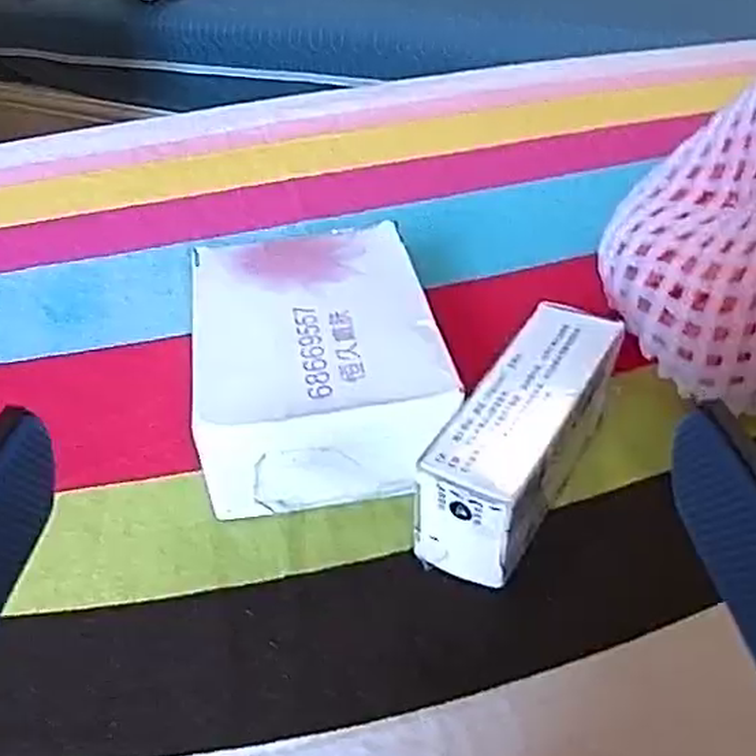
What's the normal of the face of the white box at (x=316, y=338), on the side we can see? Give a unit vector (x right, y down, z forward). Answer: [-0.06, -0.76, -0.65]
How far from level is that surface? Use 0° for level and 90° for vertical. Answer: 1 deg
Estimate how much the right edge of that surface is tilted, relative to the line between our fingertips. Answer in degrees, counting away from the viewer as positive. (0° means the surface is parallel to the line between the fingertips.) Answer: -4
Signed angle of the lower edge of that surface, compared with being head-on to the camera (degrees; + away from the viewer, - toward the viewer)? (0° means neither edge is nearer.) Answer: -52
